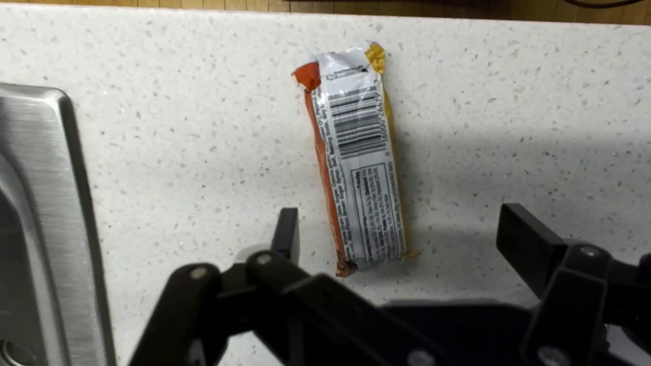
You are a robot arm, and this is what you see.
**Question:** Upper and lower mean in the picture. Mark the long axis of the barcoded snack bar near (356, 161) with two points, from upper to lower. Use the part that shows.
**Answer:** (339, 47) and (373, 272)

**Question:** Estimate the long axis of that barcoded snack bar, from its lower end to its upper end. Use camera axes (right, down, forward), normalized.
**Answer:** [-0.17, -0.96, -0.21]

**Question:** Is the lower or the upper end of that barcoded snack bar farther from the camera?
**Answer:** lower

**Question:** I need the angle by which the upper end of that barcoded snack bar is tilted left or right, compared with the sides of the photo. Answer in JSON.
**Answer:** {"direction": "left", "degrees": 9}

